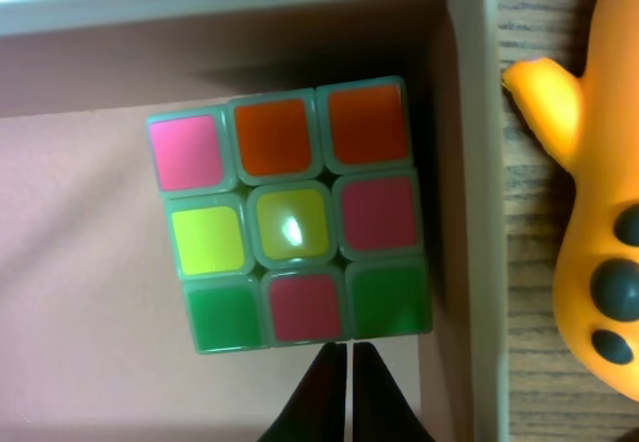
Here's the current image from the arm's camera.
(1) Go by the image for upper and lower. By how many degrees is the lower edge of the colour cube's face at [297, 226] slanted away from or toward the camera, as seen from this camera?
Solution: 9 degrees away from the camera.
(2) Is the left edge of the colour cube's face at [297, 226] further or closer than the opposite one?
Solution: Further.
